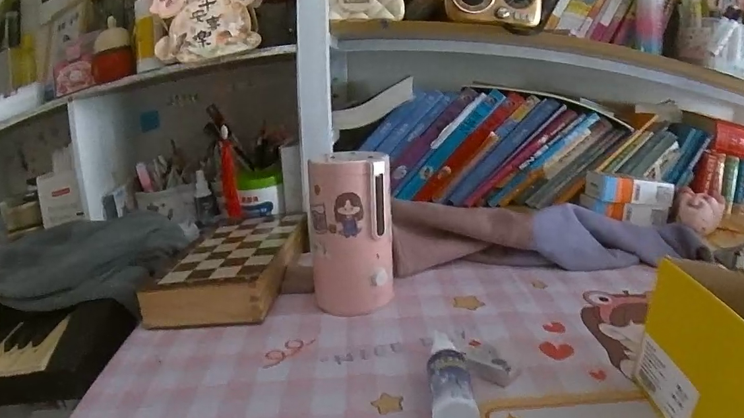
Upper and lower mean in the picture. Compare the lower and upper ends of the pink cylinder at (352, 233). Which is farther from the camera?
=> lower
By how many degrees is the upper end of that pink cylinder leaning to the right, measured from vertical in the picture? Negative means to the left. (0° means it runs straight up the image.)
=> -5
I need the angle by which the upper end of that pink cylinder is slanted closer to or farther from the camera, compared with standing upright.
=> 0°
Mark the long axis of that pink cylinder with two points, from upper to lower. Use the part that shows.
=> (346, 152) and (360, 314)
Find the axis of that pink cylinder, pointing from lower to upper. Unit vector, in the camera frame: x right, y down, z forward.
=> (-0.07, -0.97, -0.25)
